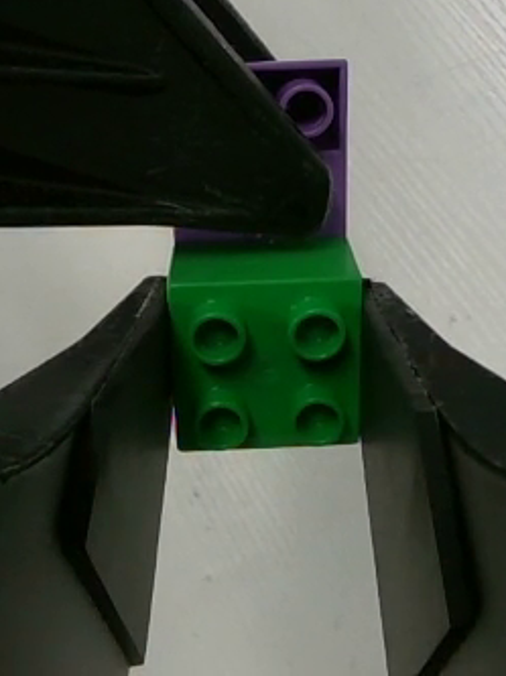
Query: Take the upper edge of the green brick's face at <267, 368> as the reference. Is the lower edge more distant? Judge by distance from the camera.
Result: yep
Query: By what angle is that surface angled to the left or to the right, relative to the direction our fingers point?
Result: 1 degree right
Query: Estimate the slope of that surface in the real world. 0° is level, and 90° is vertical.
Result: 30 degrees
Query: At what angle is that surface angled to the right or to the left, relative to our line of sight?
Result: 0 degrees
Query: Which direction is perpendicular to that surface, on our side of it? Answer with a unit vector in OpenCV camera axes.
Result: [-0.01, 0.38, -0.93]
